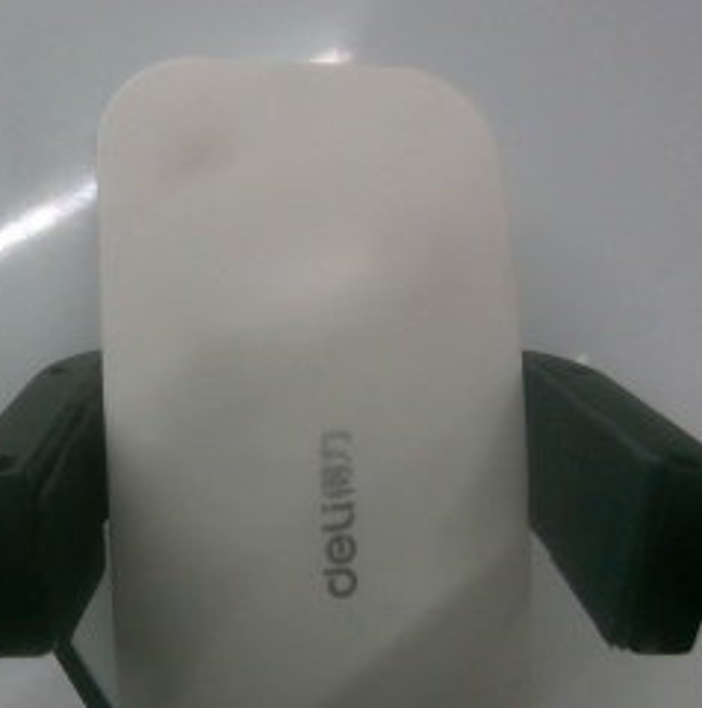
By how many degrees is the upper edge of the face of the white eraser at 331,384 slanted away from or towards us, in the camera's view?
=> Away from us by 3°.
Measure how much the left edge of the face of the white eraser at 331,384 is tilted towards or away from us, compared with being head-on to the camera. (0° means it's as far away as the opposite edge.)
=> Towards us by 16°.
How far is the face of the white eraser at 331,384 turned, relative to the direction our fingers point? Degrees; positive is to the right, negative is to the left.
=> 9
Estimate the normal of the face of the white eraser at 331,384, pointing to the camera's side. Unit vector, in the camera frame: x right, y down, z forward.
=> [0.30, -0.10, -0.95]
